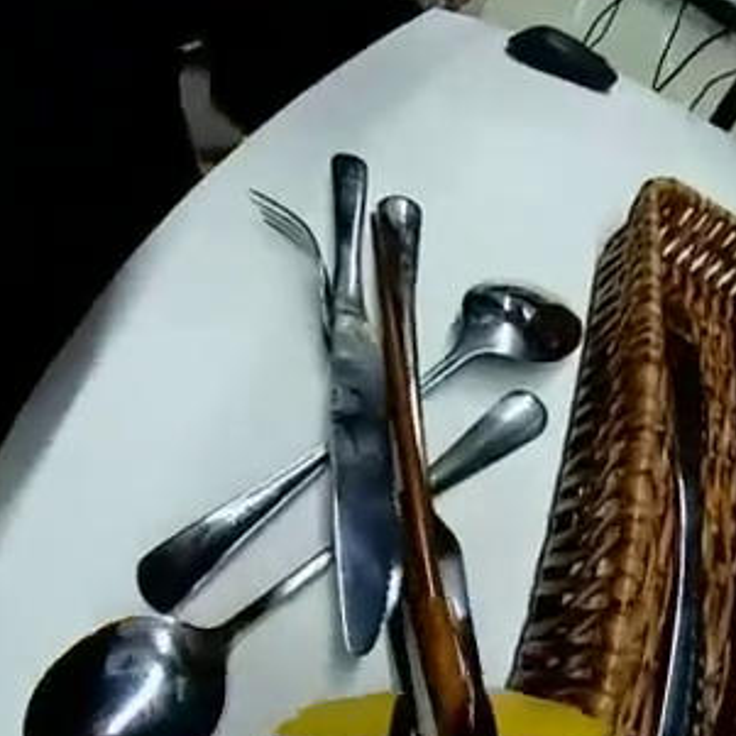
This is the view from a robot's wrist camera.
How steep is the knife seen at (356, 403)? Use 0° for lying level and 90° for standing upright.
3°
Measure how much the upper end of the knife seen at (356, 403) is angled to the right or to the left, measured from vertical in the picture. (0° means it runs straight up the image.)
3° left
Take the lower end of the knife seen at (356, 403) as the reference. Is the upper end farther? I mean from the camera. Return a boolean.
true
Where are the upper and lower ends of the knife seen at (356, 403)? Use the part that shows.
(349, 154) and (375, 653)
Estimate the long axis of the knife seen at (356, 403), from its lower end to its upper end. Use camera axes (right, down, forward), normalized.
(-0.05, -0.81, 0.59)
